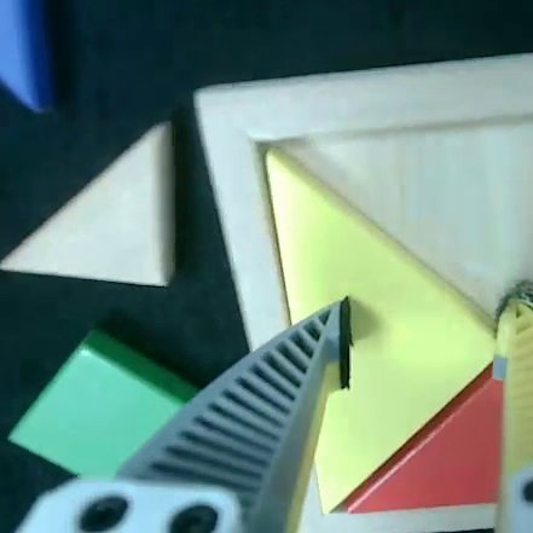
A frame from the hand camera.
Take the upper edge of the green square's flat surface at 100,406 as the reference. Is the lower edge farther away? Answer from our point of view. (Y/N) Y
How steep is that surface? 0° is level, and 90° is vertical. 4 deg
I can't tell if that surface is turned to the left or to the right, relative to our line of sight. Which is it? left
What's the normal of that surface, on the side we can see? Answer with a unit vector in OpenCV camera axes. (-0.13, 0.46, -0.88)
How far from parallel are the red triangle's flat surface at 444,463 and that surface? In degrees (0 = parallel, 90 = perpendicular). 3 deg
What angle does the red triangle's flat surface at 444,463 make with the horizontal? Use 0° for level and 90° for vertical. 2 deg
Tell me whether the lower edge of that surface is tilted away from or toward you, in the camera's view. away
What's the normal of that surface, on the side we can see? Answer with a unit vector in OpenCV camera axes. (-0.17, 0.45, -0.88)
